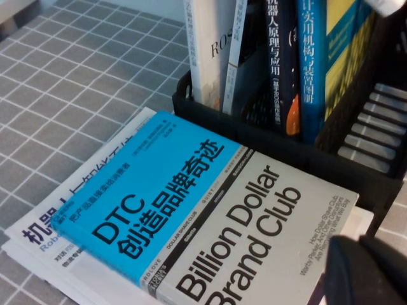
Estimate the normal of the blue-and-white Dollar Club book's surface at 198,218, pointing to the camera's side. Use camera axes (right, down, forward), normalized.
(-0.05, -0.64, -0.77)
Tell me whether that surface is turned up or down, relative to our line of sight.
Up
